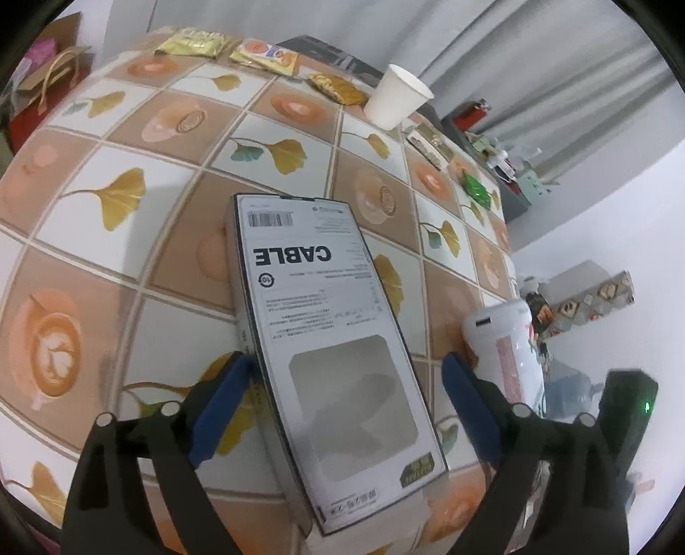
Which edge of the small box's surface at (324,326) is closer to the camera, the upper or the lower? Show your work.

Normal (right, down, forward): x=0.46, y=-0.42, z=-0.78
Result: lower

